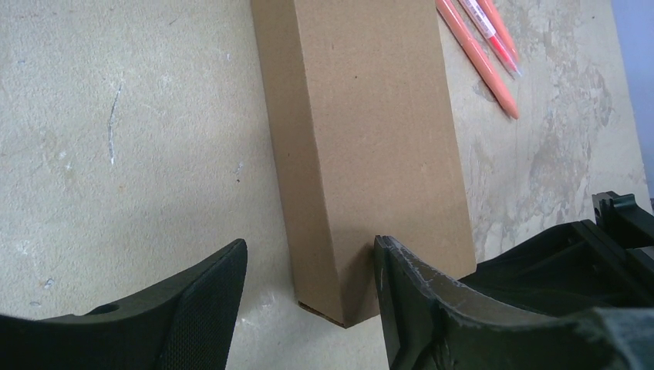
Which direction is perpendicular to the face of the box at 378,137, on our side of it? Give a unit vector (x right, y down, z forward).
[0.48, -0.08, -0.87]

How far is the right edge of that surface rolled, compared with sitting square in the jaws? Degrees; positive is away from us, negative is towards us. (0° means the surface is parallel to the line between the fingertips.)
29

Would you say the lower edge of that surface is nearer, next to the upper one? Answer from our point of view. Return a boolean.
True

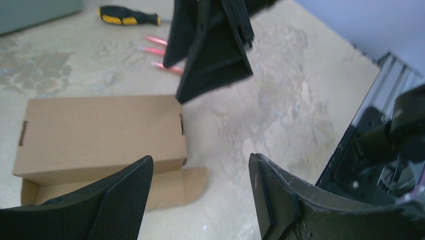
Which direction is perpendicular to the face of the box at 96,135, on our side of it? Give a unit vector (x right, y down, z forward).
[0.22, -0.40, -0.89]

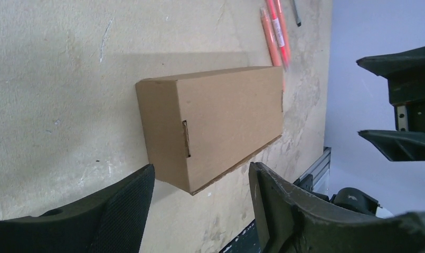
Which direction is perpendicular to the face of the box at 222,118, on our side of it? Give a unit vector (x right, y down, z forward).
[0.76, 0.10, -0.64]

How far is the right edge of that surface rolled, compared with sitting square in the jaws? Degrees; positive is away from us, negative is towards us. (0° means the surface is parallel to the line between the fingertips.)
50

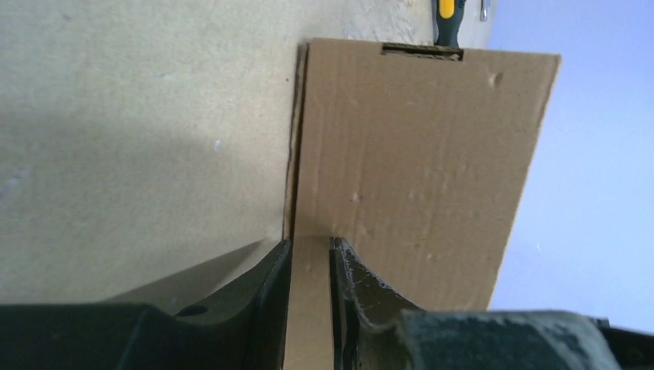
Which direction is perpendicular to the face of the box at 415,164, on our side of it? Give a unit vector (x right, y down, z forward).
[-0.39, 0.24, -0.89]

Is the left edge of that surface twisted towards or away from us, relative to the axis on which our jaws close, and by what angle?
Away from us by 23 deg.

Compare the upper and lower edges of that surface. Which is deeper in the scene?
The lower edge.

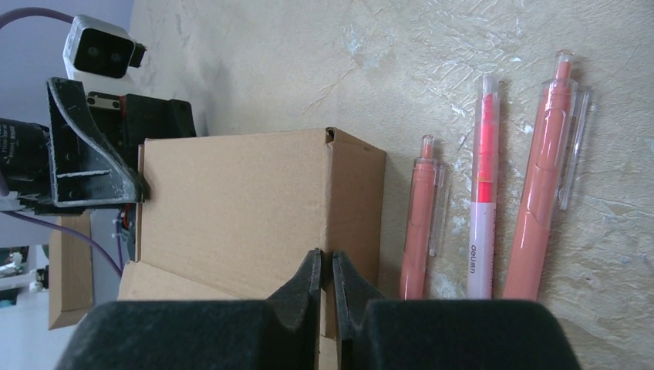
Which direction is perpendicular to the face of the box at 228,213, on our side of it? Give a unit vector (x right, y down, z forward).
[-0.60, -0.03, -0.80]

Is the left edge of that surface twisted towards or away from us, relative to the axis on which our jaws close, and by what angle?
Away from us by 36 deg.

